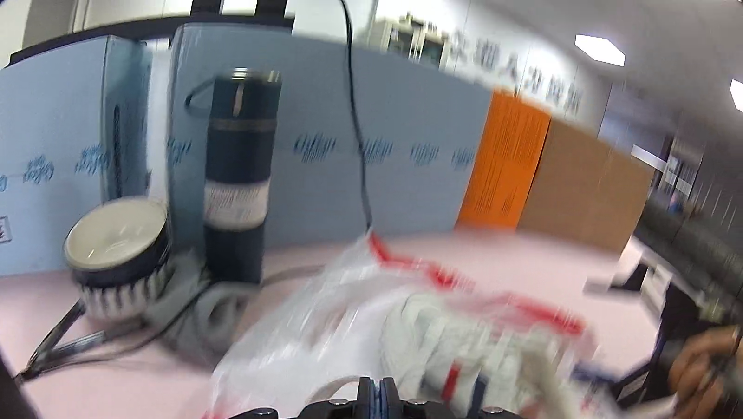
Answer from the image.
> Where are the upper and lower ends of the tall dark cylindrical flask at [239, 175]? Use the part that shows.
[253, 69] and [233, 283]
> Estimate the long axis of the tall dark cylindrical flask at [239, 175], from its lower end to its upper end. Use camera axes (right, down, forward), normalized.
(0.21, -0.93, -0.30)
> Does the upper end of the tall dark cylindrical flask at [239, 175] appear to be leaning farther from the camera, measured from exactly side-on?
no
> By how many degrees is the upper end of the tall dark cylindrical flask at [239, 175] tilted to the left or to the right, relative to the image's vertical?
5° to the right
